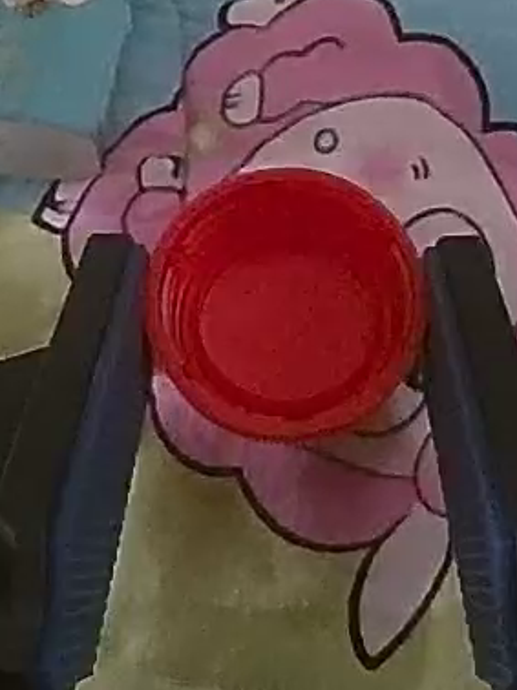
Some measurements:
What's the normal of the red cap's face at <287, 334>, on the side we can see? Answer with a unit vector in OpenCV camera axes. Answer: x=-0.12, y=-0.27, z=-0.96
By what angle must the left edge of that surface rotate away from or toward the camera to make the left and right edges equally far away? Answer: turn it toward the camera by 6 degrees
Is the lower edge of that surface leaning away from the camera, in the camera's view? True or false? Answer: false
